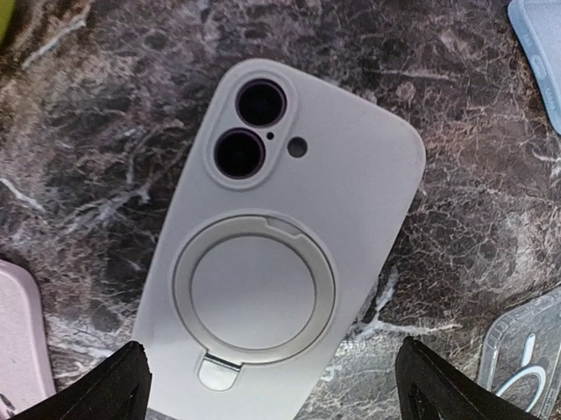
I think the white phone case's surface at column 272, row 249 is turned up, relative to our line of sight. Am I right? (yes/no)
no
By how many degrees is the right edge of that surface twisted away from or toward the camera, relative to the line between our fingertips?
toward the camera by 1°
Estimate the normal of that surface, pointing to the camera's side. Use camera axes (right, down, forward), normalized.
[0.00, 0.12, -0.99]
